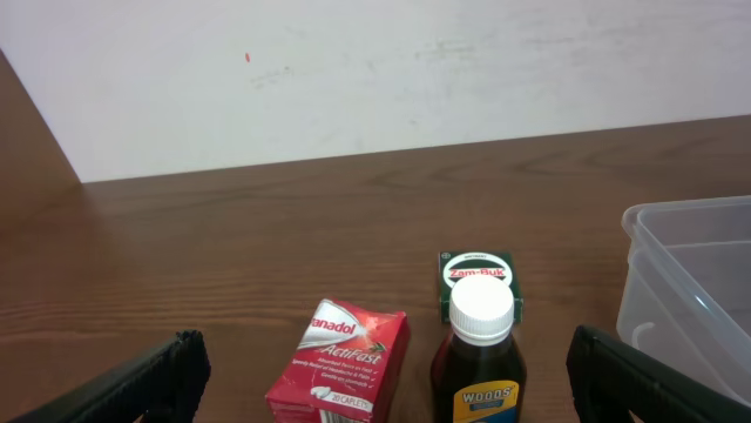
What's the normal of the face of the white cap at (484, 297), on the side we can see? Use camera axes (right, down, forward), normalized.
x=-0.11, y=-0.81, z=-0.58
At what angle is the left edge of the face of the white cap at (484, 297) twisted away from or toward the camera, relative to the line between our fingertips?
away by 6°
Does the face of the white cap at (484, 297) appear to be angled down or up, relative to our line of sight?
up
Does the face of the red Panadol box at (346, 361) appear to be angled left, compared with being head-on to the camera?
yes
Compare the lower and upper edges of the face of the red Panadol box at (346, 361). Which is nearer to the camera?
lower
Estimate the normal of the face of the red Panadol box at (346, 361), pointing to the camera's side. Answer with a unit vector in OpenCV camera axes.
x=-0.09, y=-0.84, z=-0.54
